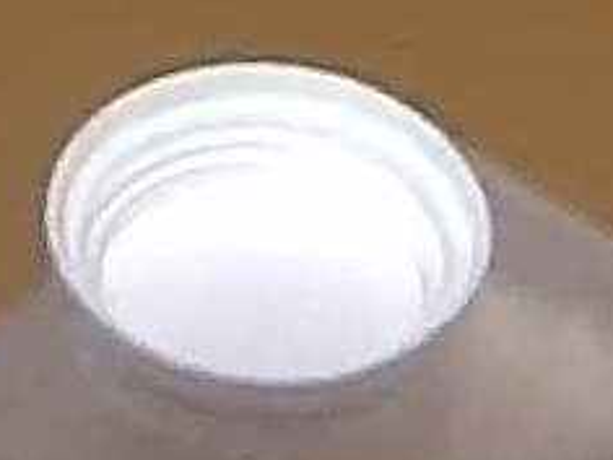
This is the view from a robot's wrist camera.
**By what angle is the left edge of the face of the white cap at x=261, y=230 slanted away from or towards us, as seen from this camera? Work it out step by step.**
Normal (right, down, forward): [0.07, -0.63, -0.77]
Result: 4 degrees towards us

